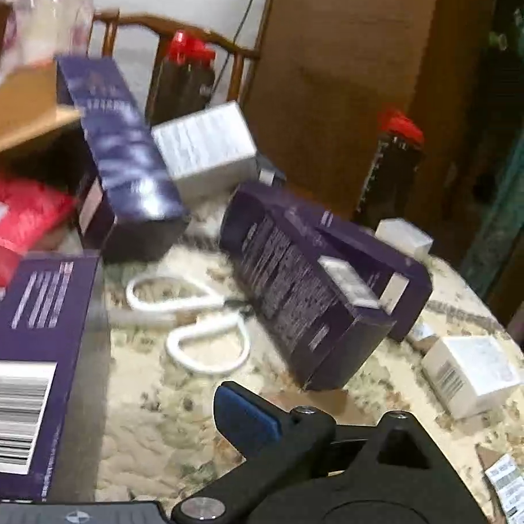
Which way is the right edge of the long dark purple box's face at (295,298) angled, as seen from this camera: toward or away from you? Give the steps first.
Normal (right, down, forward): [-0.77, -0.14, -0.62]
Result: toward me
